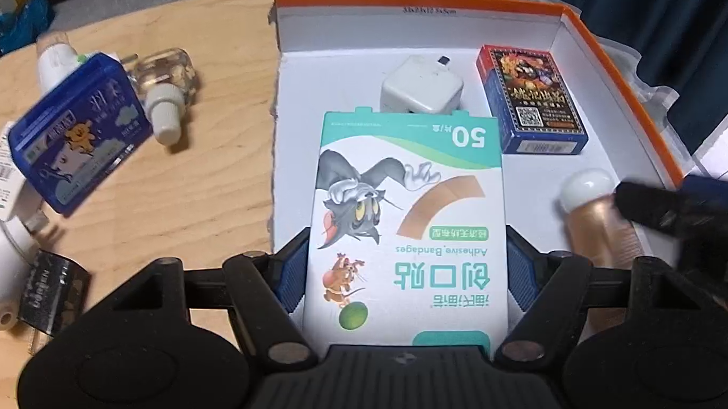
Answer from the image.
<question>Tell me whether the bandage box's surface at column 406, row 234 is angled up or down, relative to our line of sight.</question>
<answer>up</answer>
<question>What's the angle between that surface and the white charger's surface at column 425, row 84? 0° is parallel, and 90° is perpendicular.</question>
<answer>11°</answer>
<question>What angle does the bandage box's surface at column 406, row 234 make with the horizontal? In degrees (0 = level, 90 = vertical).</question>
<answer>13°</answer>
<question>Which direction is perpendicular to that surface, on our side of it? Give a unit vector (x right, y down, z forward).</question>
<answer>[-0.08, -0.31, -0.95]</answer>
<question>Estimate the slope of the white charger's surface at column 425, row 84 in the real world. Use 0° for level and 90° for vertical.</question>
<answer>2°</answer>
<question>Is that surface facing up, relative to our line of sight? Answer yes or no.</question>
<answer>yes</answer>
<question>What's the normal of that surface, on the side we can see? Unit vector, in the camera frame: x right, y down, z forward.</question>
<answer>[0.03, -0.46, -0.89]</answer>
